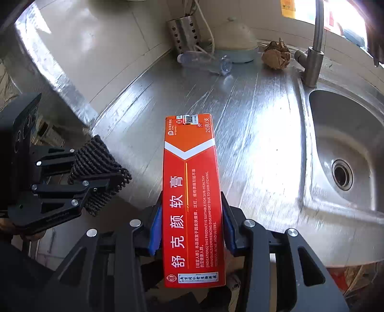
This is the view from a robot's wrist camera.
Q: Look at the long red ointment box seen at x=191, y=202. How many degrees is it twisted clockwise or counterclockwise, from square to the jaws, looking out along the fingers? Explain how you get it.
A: Ends: upper x=186, y=114; lower x=196, y=289
Axis, lower to upper (right, down, forward): x=-0.06, y=-0.90, z=0.44
Fingers: x=-0.01, y=-0.23, z=0.97
Result: counterclockwise by 4°
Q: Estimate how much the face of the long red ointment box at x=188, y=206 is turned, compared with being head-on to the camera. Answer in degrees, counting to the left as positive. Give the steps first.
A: Normal (right, down, forward): x=-0.01, y=-0.44, z=-0.90
Result: 2
